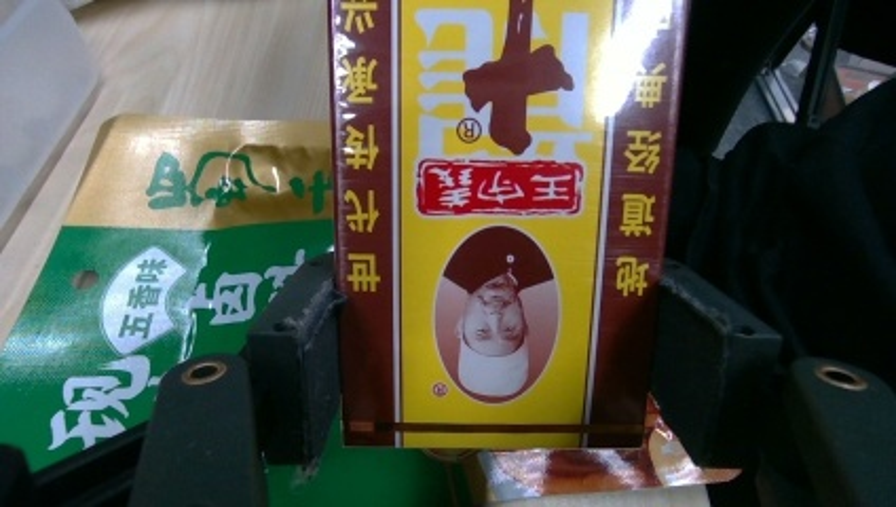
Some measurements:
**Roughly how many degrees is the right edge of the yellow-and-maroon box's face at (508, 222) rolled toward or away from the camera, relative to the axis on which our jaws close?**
toward by 1°

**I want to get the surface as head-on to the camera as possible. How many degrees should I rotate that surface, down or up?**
turn it up by 7°

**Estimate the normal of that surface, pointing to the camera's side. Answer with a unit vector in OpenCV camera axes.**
(-0.02, 0.19, -0.98)

